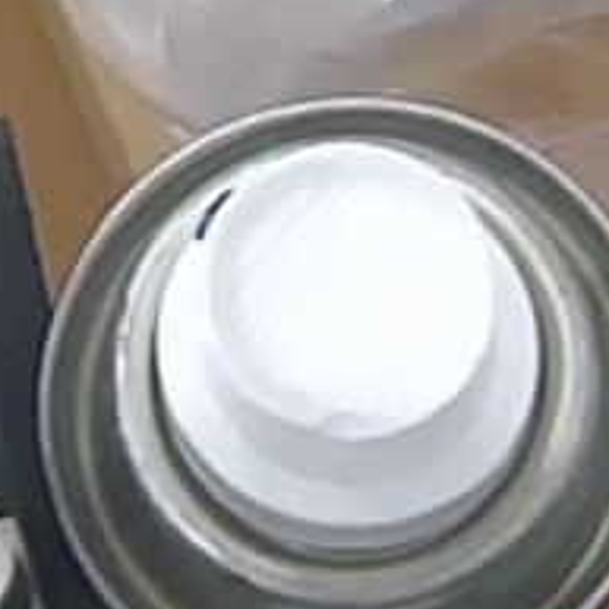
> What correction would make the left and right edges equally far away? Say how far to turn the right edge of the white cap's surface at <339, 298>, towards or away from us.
Turn it 2 deg away from us
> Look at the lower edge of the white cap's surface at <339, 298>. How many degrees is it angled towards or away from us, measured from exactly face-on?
16 deg towards
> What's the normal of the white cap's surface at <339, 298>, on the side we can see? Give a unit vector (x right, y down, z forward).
x=-0.06, y=-0.27, z=-0.96
